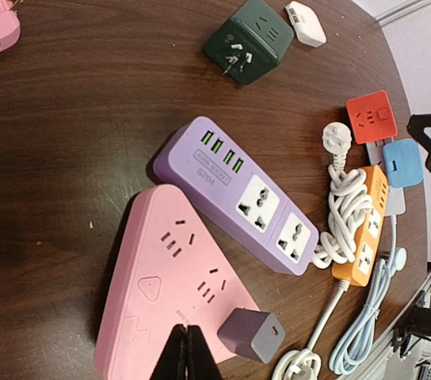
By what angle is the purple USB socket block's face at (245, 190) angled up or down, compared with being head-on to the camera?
Up by 7 deg.
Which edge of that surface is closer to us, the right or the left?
Left.
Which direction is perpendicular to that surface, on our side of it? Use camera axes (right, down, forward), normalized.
(0.51, -0.10, -0.85)
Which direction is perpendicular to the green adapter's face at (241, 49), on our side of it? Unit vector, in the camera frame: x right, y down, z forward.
(-0.44, 0.81, -0.39)
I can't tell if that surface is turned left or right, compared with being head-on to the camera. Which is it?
Left.
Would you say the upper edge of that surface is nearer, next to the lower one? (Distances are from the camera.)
Yes.
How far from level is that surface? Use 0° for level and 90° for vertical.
89 deg.
